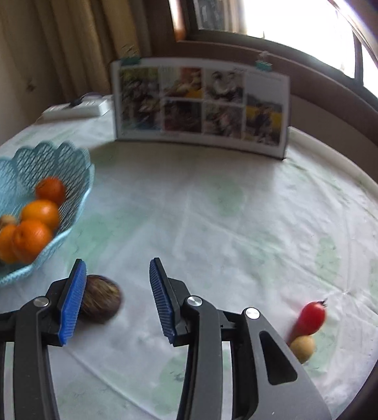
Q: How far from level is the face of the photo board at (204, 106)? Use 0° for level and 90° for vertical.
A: 72°
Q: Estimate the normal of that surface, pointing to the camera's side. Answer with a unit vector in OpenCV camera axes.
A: (-0.05, 0.49, -0.87)
